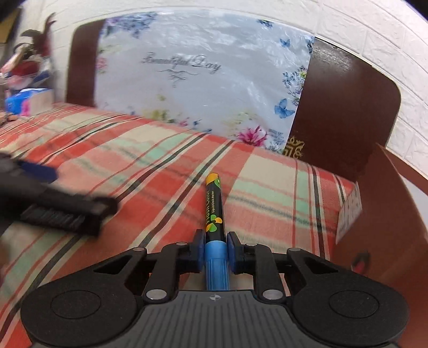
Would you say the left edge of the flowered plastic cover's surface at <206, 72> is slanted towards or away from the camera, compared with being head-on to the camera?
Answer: away from the camera
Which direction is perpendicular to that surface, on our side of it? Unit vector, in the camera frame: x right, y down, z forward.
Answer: x=-0.29, y=0.41, z=-0.86
